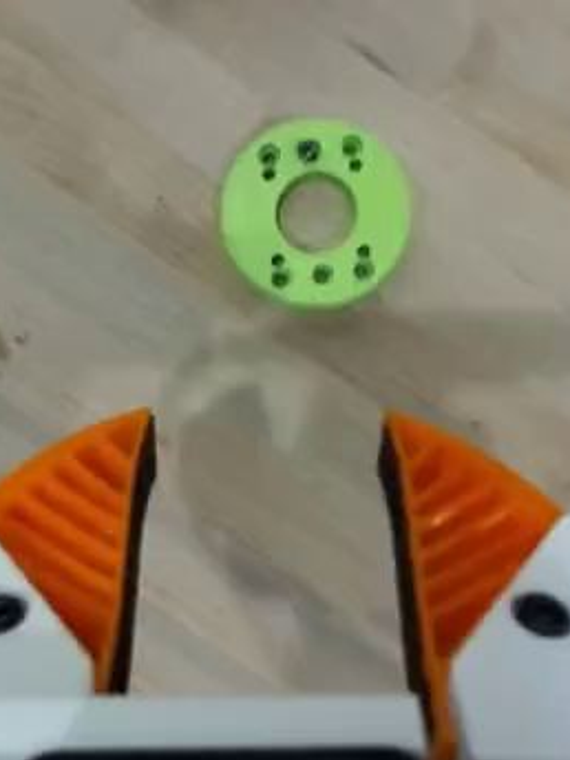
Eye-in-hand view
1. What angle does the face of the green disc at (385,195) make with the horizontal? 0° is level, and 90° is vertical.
0 degrees
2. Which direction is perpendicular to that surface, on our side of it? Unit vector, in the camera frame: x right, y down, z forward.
[0.02, 0.06, -1.00]
